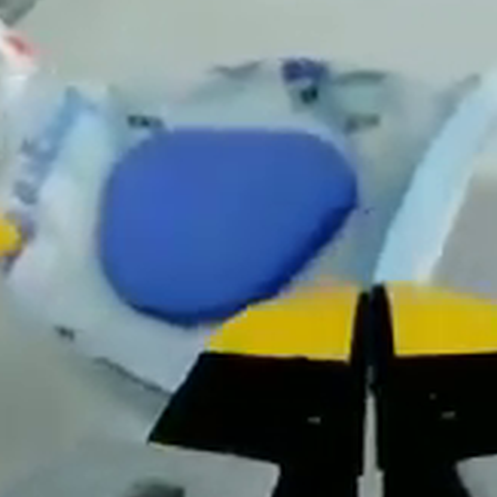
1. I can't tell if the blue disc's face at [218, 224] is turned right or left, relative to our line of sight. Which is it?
Left
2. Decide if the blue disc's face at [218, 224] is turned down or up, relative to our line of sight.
Up
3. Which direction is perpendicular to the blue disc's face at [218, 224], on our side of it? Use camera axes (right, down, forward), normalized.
[-0.56, -0.43, -0.71]
